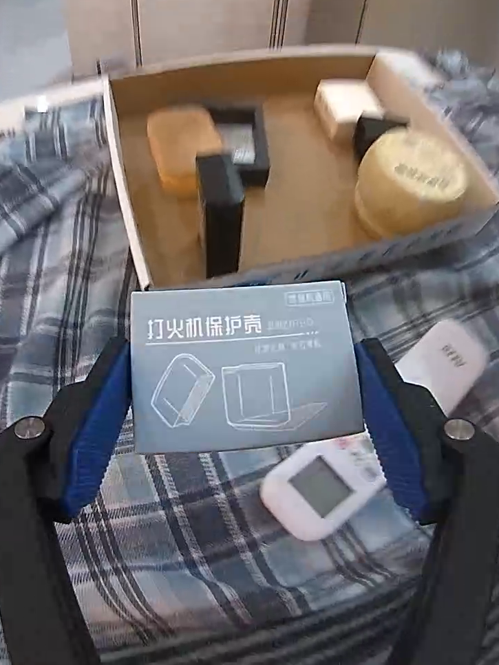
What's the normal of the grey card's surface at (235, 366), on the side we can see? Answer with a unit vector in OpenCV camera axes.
(0.09, -0.29, -0.95)
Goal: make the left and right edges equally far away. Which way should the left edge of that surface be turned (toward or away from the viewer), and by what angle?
turn it 3° away from the viewer
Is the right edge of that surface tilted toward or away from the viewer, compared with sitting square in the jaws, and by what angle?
3° away from the viewer
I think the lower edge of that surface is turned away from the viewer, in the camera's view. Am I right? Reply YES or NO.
NO
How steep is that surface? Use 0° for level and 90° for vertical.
8°
